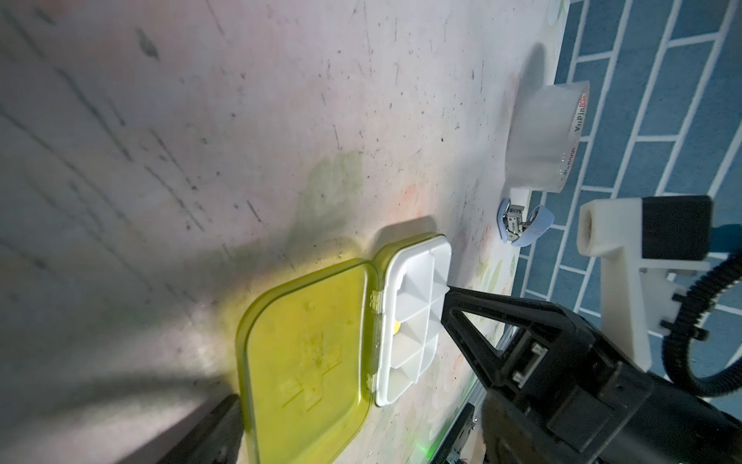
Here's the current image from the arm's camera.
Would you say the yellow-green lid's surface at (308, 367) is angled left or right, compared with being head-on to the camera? right
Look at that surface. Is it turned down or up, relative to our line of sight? down
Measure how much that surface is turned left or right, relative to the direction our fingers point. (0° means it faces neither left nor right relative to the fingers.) 45 degrees right
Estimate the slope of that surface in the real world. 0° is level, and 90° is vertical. 1 degree
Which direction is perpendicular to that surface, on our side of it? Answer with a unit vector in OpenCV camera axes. (0.73, 0.22, -0.65)
